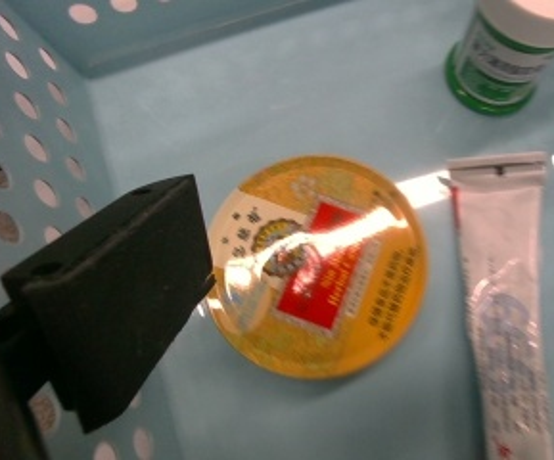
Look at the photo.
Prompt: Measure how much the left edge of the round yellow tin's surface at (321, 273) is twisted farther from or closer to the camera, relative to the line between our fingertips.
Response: Closer by 3°.

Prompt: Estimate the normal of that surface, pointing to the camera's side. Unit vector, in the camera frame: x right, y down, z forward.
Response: x=-0.19, y=-0.23, z=-0.96

